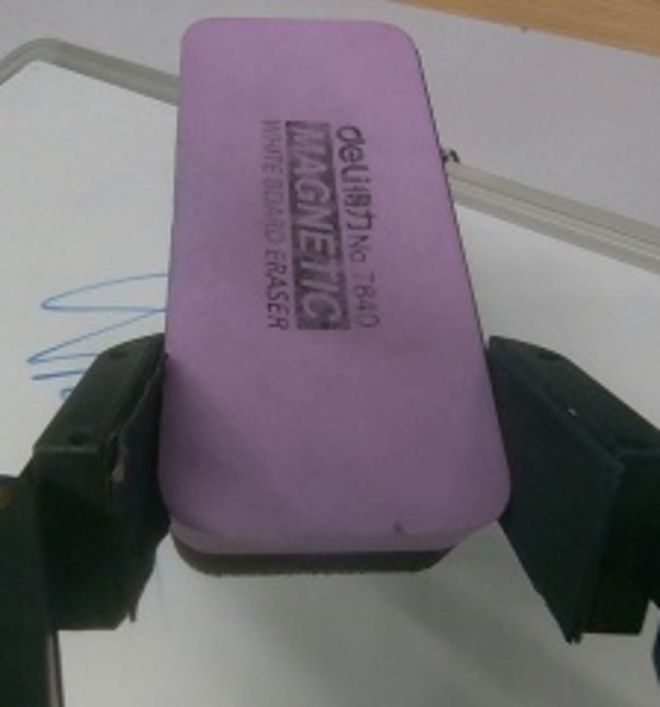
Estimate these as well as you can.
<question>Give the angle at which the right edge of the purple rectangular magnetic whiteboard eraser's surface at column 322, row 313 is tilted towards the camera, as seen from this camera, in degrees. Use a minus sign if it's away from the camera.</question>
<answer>-8</answer>
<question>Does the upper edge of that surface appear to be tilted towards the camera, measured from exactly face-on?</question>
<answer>no</answer>
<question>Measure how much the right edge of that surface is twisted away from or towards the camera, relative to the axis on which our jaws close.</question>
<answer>1° away</answer>
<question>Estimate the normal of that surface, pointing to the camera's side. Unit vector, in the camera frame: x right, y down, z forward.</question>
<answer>(0.12, -0.46, -0.88)</answer>
